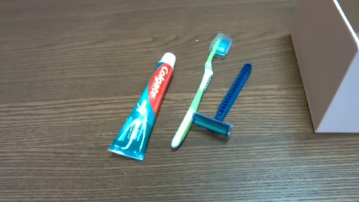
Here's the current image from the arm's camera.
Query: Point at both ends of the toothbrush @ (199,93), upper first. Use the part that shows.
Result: (224,34) and (175,149)
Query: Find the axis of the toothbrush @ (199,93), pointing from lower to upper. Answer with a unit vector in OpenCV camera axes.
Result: (0.34, -0.70, 0.63)
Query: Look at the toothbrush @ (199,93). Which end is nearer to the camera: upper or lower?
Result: The lower end
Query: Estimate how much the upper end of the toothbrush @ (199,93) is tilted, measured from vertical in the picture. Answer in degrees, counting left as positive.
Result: -23
